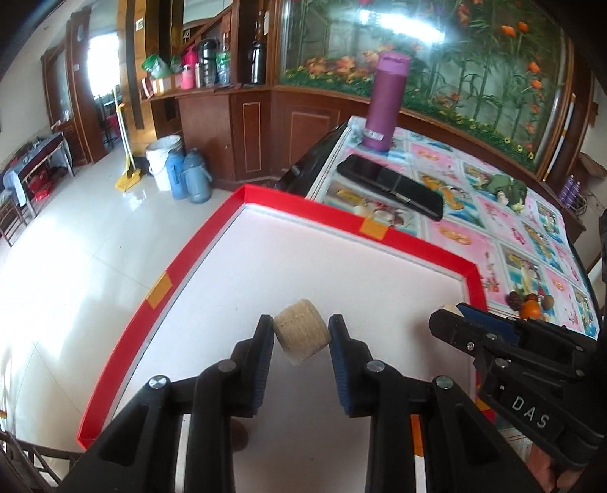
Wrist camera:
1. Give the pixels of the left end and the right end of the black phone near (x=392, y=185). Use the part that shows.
(x=339, y=161) and (x=444, y=212)
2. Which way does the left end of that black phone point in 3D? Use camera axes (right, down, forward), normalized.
[-0.85, -0.45, 0.27]
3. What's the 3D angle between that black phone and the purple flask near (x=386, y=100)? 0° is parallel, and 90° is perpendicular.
89 degrees
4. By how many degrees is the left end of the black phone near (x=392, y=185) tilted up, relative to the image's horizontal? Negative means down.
26
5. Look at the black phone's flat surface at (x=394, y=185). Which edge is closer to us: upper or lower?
The lower edge
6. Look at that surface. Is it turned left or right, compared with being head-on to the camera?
Right
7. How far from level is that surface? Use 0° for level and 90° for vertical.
3 degrees
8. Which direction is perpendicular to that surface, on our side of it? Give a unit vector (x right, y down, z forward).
[0.11, -0.65, -0.75]
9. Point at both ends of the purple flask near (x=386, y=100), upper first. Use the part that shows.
(x=398, y=52) and (x=372, y=149)
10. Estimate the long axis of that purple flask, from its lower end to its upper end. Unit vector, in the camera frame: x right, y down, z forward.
[0.12, -0.69, -0.72]
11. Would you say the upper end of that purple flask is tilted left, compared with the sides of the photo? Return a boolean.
False
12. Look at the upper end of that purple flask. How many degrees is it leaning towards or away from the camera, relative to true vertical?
0 degrees
